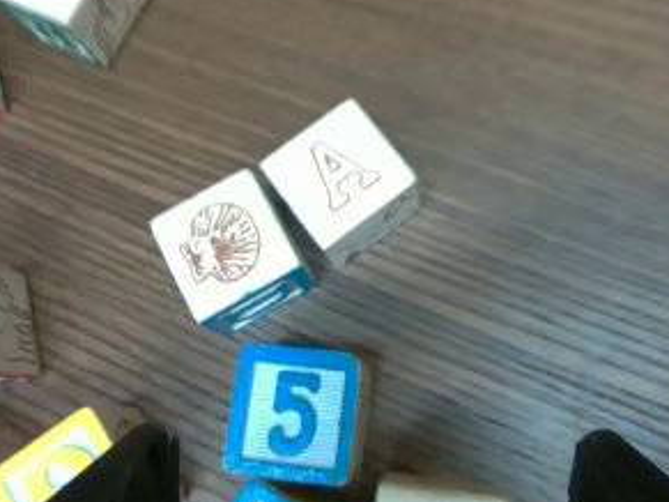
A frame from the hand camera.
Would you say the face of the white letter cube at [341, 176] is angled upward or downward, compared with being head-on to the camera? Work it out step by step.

Normal (right, down, forward): [-0.11, -0.21, -0.97]
Result: up

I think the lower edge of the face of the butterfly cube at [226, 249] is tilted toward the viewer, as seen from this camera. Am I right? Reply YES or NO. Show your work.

Normal (right, down, forward): [-0.16, -0.20, -0.97]
Result: YES

